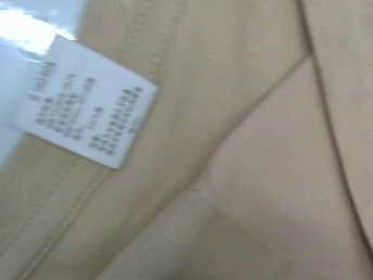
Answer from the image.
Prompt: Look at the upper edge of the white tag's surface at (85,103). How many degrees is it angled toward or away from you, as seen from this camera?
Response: 6° away

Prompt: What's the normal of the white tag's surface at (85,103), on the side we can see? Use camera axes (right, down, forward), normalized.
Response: (0.07, -0.05, -1.00)

